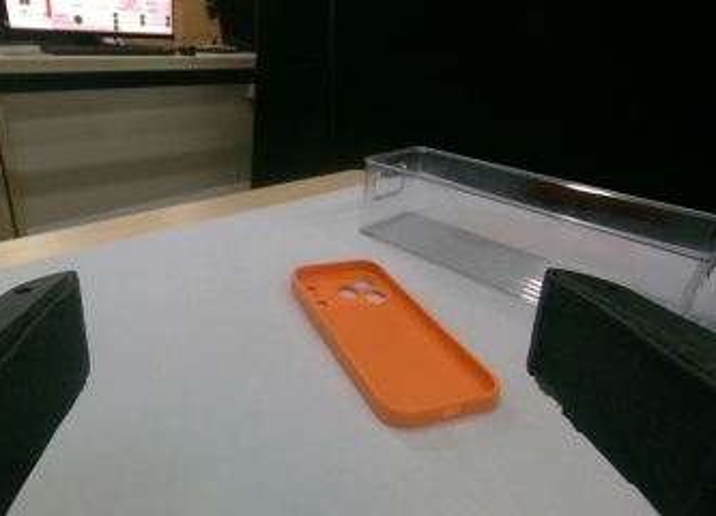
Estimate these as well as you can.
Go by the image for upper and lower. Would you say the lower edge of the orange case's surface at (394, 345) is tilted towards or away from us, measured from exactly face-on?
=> towards
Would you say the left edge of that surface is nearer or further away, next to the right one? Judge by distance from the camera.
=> nearer
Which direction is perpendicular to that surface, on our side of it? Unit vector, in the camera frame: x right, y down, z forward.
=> [0.11, -0.88, -0.47]
